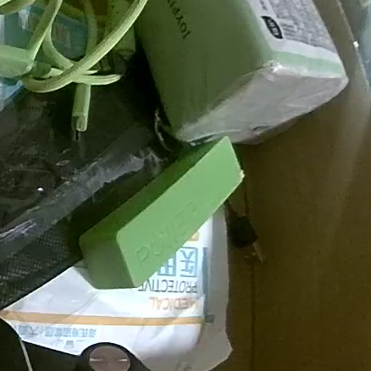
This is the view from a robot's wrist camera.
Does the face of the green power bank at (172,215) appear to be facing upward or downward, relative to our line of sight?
Up.
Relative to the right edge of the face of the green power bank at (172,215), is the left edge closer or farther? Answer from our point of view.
Closer.
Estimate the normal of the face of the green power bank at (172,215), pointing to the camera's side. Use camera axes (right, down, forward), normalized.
x=0.75, y=-0.17, z=-0.64
